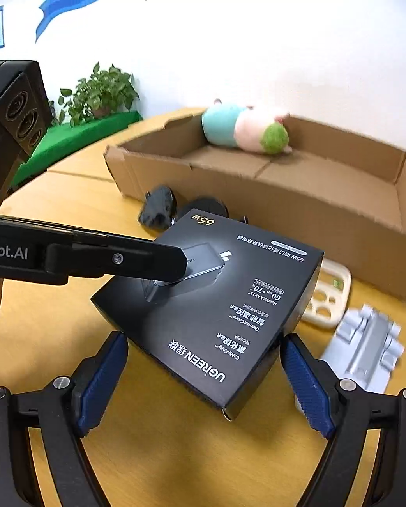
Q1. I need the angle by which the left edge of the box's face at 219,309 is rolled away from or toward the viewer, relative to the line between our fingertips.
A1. Away from the viewer by 10°.

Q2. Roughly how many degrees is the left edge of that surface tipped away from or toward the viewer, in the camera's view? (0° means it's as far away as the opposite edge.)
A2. Away from the viewer by 8°.

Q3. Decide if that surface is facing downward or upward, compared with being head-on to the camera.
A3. Upward.

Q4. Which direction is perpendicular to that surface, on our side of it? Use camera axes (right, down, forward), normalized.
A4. x=-0.17, y=-0.67, z=-0.72

